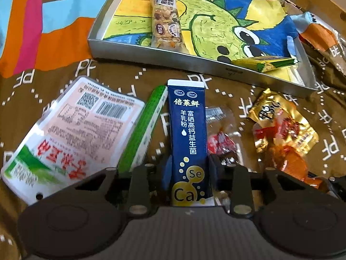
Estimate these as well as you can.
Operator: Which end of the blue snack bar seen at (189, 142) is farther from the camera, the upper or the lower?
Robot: The upper end.
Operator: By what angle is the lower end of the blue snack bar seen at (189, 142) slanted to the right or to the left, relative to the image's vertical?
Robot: 3 degrees to the right.
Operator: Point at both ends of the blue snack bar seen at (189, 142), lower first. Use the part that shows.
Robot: (192, 205) and (186, 78)
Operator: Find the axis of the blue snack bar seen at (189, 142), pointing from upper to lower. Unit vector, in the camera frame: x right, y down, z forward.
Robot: x=0.00, y=0.91, z=-0.42
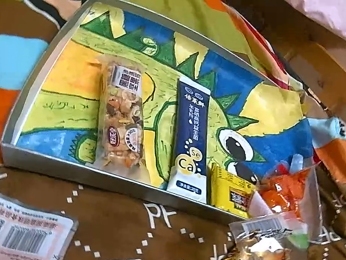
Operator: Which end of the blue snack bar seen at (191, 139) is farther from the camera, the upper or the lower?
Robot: The upper end.
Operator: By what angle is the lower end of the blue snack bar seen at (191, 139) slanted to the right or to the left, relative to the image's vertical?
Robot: 5 degrees to the left.
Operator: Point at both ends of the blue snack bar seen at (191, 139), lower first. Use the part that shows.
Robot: (186, 202) and (196, 76)
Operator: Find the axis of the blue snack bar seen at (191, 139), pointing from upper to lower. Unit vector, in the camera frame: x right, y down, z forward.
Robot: x=-0.09, y=0.72, z=-0.68
